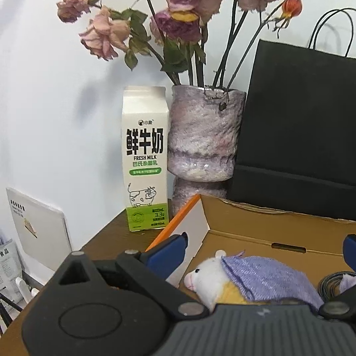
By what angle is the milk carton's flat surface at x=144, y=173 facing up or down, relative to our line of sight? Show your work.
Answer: Normal (right, down, forward): x=0.23, y=0.35, z=-0.91
Result: down by 19°
